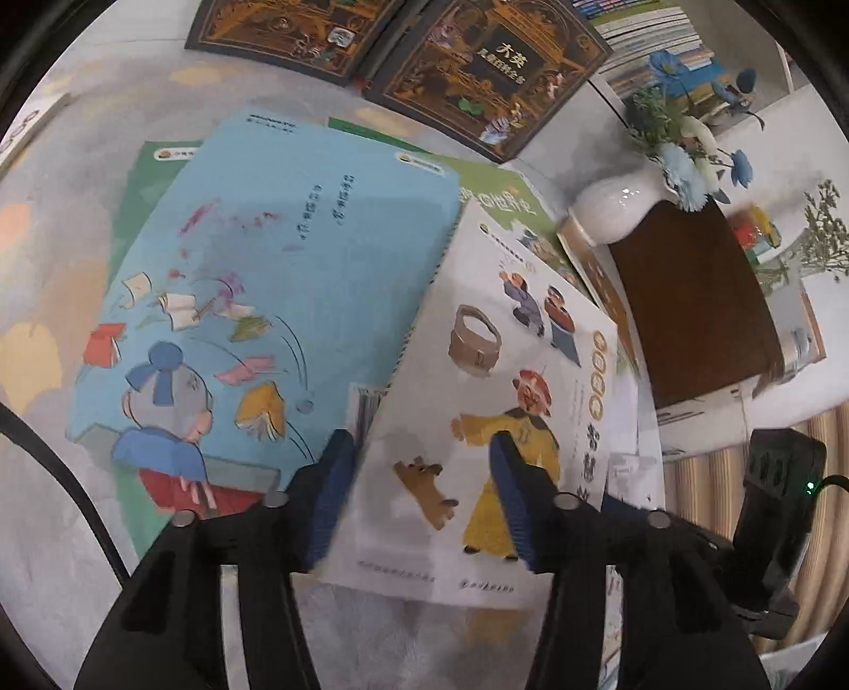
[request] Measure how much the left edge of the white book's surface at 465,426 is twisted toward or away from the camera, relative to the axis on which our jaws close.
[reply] 27° toward the camera
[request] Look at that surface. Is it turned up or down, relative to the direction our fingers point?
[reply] Up
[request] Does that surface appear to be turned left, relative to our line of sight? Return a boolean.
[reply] False
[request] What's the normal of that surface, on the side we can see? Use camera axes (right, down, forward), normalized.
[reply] (0.48, -0.32, -0.82)
